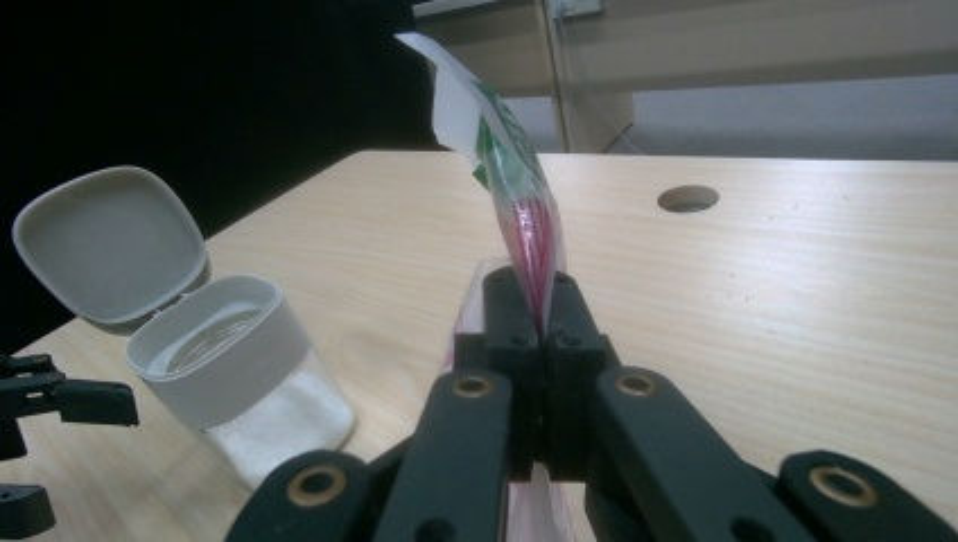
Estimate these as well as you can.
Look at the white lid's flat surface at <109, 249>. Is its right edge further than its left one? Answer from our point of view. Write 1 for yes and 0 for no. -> 1
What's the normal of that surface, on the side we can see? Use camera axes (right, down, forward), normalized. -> x=0.81, y=0.15, z=-0.57
